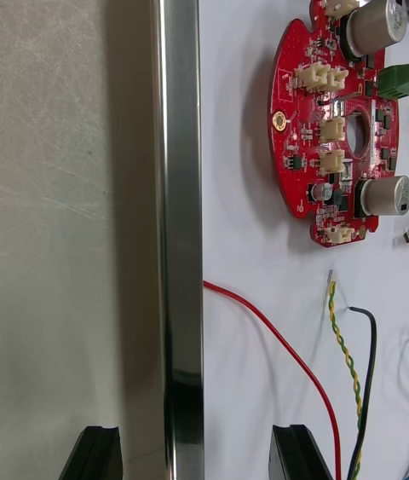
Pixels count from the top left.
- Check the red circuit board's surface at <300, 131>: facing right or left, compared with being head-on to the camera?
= Right
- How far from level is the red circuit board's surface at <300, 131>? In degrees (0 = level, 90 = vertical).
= 3 degrees
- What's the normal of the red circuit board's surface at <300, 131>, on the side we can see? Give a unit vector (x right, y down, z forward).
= [0.52, 0.06, -0.85]
